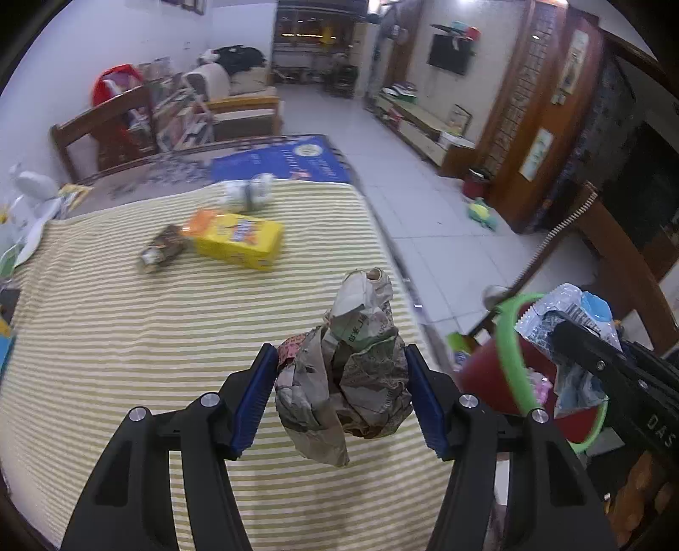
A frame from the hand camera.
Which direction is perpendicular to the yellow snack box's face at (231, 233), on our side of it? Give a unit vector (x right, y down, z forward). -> (0.11, -0.60, -0.79)
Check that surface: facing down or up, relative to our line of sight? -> up
